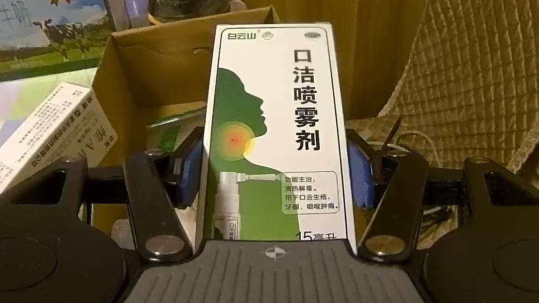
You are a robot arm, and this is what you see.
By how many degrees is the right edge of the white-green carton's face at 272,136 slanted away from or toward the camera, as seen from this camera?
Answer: 2° toward
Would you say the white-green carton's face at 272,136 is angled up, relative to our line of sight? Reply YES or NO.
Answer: YES
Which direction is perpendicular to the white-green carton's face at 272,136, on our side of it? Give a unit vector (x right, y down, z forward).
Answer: (-0.03, -0.42, -0.91)
